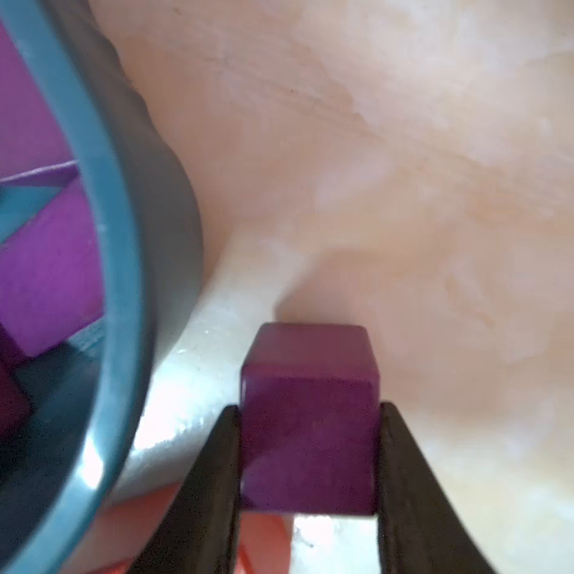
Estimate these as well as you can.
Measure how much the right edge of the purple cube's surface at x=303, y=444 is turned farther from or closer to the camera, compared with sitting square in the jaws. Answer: Closer by 3°.
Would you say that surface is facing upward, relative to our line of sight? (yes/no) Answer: No.
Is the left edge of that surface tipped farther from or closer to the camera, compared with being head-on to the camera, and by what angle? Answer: Farther by 4°.
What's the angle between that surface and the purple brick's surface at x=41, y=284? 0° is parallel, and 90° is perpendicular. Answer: 14°.
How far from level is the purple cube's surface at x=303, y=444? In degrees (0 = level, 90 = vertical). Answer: 1°.
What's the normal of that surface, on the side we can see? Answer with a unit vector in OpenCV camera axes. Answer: (-0.10, 0.18, -0.98)
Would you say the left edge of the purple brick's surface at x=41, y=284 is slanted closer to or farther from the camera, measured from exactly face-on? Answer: Farther.
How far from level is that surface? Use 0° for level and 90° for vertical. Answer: 14°.
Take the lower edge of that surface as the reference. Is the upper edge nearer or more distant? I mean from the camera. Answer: Nearer.
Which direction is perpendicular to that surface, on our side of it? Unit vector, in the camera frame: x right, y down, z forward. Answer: (-0.29, 0.30, -0.91)
